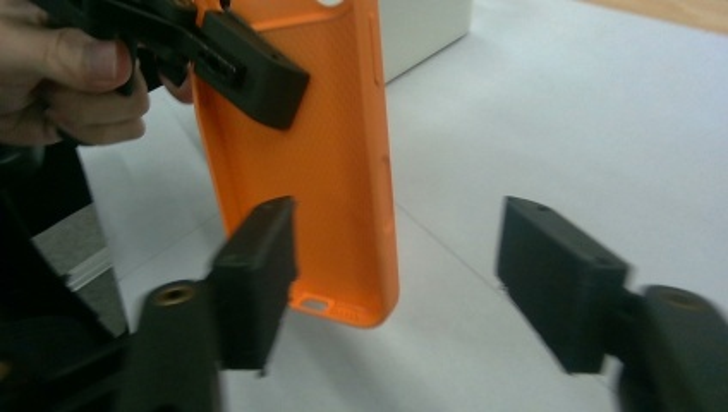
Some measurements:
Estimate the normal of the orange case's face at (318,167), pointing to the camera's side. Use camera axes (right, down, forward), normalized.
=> [-0.43, 0.39, -0.81]
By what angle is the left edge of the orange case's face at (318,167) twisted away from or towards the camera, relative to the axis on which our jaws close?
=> Away by 26°.
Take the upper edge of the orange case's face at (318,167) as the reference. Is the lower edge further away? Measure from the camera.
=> Yes.
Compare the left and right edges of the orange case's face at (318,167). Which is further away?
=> Left.
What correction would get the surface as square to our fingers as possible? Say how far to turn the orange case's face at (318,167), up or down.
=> Turn it up by 8°.
